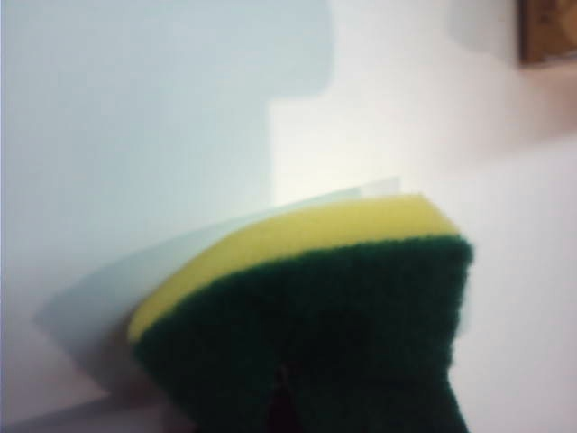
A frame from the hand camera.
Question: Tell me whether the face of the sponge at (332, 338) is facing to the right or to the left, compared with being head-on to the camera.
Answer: Right

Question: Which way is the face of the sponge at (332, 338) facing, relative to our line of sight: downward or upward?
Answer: Down

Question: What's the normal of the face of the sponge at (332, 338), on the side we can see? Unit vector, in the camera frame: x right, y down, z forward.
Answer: (0.35, 0.16, -0.92)

